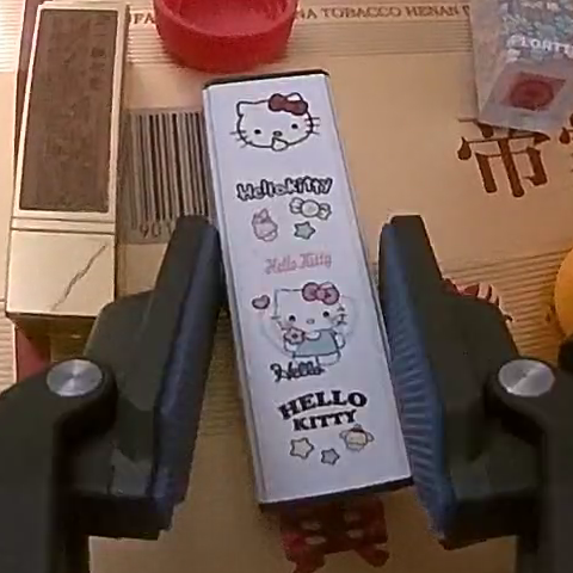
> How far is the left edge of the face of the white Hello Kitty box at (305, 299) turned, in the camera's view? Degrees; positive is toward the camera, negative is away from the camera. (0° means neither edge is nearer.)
4
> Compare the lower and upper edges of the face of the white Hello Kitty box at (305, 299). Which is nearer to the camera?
The lower edge.
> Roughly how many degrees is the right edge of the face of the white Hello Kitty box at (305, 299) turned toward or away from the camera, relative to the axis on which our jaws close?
3° away from the camera.
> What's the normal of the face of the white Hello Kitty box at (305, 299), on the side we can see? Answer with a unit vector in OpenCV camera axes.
(0.05, -0.29, -0.96)
